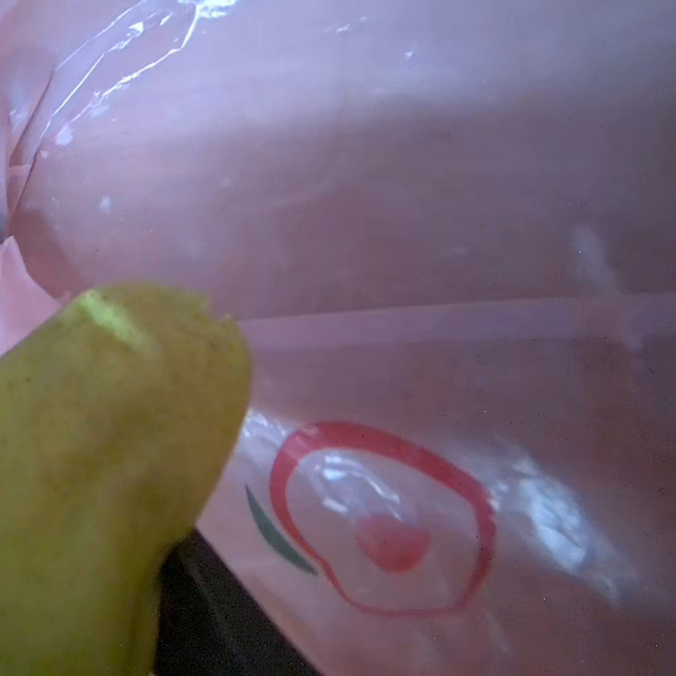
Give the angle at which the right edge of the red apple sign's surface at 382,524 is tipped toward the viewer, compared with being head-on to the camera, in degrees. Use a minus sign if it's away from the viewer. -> 7
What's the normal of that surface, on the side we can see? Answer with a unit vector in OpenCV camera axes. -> (-0.15, -0.06, -0.99)
